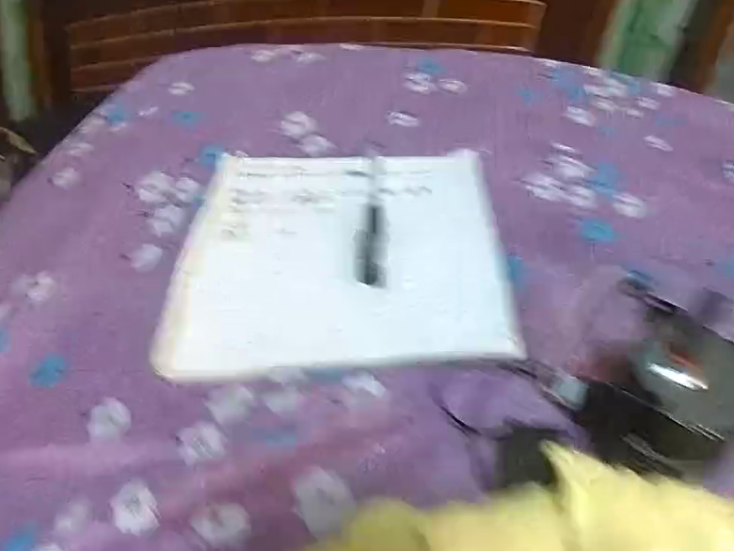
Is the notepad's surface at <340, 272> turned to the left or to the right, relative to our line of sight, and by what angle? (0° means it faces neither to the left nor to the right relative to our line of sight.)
4 deg left
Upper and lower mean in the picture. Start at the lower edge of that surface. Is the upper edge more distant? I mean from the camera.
Yes
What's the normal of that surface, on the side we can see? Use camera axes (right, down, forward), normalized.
x=-0.02, y=-0.77, z=-0.64
